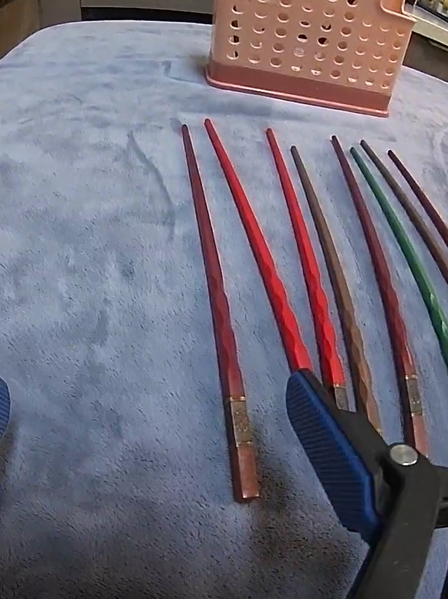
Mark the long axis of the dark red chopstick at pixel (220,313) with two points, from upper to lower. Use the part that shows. (183,125) and (247,501)
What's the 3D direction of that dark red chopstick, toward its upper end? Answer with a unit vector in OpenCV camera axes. [-0.15, -0.80, 0.59]
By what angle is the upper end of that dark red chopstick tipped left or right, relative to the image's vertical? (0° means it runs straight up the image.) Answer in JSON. {"direction": "left", "degrees": 10}
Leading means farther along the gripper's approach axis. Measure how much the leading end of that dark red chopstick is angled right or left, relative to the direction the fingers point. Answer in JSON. {"direction": "left", "degrees": 1}
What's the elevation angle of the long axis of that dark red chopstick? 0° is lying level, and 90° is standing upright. 1 degree
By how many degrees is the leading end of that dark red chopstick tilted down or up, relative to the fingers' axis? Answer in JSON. {"direction": "up", "degrees": 32}
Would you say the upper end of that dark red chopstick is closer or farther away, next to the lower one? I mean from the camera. farther away
